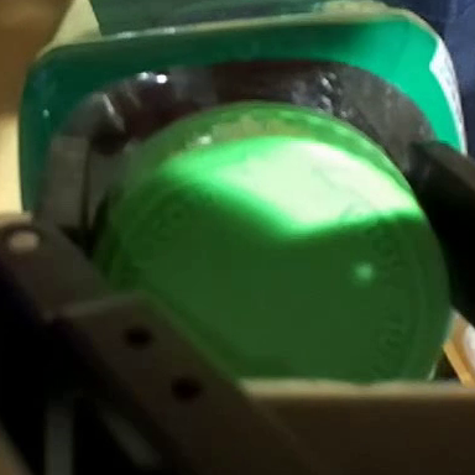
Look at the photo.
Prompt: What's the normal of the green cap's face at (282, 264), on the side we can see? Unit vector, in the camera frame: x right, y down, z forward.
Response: [0.18, 0.27, -0.94]

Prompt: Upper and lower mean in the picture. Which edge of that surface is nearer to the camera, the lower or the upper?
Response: upper

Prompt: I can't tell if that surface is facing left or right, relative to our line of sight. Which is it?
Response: right

